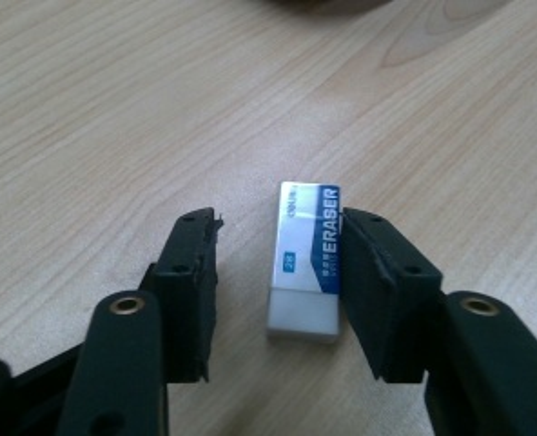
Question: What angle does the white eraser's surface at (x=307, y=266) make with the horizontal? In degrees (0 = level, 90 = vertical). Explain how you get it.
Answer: Normal (right, down, forward): [0.05, -0.46, -0.89]
Up: [0.07, -0.49, -0.87]
Result: 2 deg

